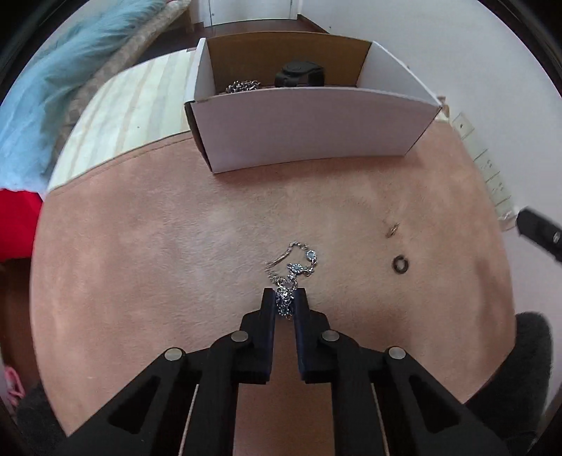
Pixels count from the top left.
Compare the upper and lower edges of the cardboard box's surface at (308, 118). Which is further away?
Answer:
lower
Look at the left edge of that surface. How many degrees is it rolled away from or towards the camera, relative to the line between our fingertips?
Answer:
13 degrees towards
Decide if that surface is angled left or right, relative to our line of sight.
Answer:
right
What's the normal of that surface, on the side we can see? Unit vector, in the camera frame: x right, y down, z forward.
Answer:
[0.21, 0.93, -0.31]
